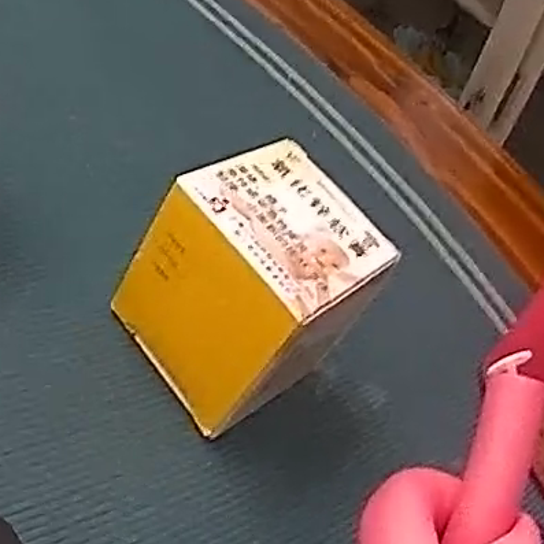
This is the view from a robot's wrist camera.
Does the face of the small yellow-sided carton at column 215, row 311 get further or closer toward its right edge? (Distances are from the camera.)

closer

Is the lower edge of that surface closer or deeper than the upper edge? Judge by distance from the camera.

deeper

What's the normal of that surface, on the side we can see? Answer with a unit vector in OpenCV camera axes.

x=-0.55, y=0.28, z=-0.79

